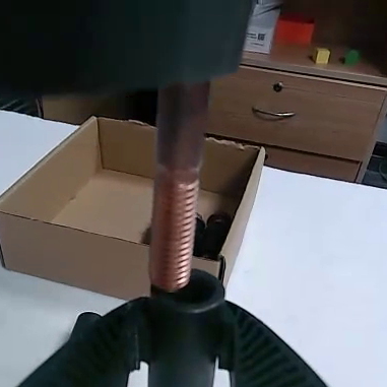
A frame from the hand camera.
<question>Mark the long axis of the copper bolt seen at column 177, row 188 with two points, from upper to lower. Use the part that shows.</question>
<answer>column 187, row 80 and column 168, row 291</answer>
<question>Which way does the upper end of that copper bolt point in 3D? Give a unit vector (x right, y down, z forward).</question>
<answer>[0.10, -0.89, -0.44]</answer>
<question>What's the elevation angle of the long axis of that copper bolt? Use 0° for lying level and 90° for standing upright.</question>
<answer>82°</answer>
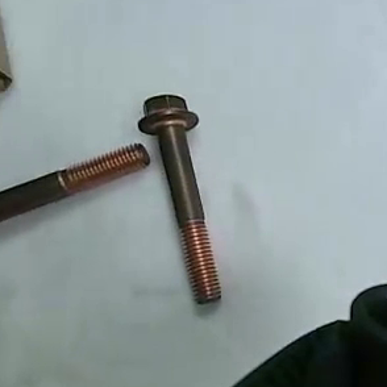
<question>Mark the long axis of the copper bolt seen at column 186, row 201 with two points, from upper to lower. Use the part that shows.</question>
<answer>column 161, row 95 and column 210, row 302</answer>
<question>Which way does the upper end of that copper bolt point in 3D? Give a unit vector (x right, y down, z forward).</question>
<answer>[-0.20, -0.96, 0.19]</answer>
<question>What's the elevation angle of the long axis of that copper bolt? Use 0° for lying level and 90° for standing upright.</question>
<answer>4°</answer>
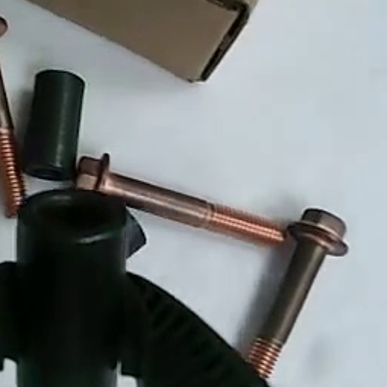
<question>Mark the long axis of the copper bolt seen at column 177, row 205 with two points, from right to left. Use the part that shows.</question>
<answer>column 284, row 239 and column 75, row 173</answer>
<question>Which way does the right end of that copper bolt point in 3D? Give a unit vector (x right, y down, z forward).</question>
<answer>[0.91, 0.30, 0.28]</answer>
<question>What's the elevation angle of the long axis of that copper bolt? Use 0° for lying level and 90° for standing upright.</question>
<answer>6°</answer>
